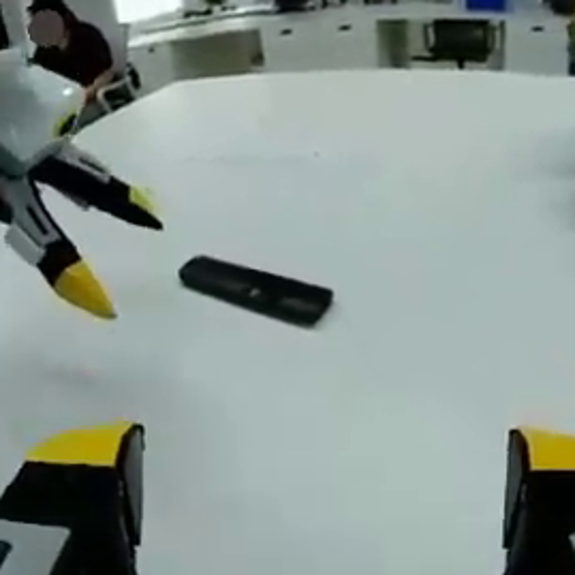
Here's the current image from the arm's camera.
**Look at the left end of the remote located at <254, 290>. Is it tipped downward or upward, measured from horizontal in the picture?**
up

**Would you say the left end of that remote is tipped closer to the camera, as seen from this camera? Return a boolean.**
false

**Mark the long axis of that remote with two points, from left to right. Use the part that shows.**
<179, 267> and <330, 312>

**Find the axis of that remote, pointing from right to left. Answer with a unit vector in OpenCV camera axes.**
x=-0.84, y=-0.23, z=0.50

